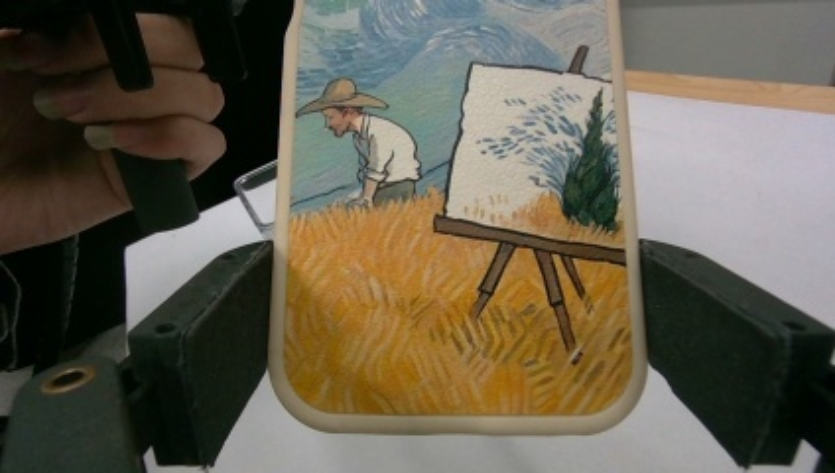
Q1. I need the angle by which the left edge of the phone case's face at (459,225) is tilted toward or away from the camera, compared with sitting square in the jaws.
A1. 0 degrees

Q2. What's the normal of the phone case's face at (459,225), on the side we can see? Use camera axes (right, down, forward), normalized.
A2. (0.01, -0.11, -0.99)

